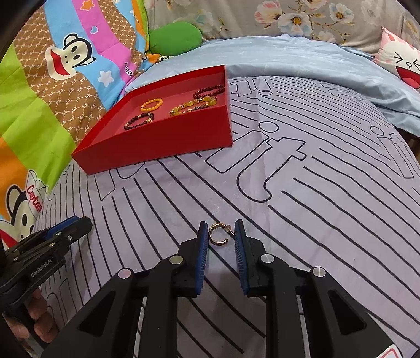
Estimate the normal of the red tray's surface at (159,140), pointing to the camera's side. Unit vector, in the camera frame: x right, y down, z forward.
[-0.03, 0.77, -0.64]
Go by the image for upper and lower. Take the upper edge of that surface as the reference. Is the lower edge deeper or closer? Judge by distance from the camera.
deeper
